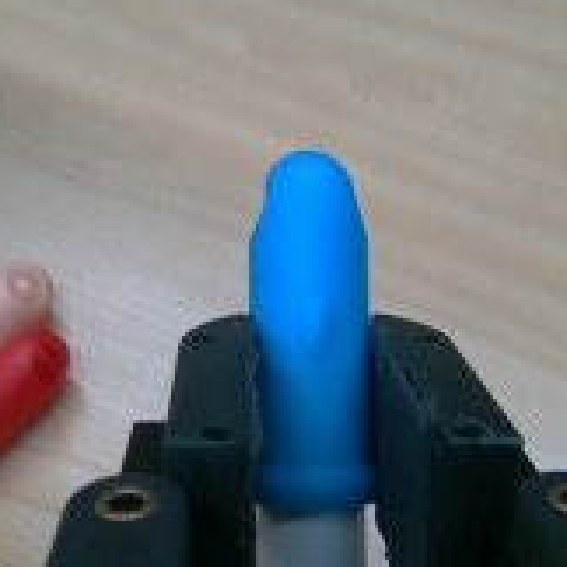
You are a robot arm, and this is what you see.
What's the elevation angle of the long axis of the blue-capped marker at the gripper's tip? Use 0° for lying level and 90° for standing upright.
17°
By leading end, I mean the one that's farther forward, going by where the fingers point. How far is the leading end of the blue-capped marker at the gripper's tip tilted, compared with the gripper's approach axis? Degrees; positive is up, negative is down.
54
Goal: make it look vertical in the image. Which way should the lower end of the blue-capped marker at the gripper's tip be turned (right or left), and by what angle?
0°
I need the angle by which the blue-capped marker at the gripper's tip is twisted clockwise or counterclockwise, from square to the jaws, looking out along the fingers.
2° clockwise
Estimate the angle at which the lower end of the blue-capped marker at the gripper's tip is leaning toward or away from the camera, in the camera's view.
19° toward
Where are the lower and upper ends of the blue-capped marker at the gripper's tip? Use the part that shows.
312,509 and 314,151
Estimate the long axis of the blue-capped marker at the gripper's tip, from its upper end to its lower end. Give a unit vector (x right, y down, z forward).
[-0.02, 0.93, -0.37]
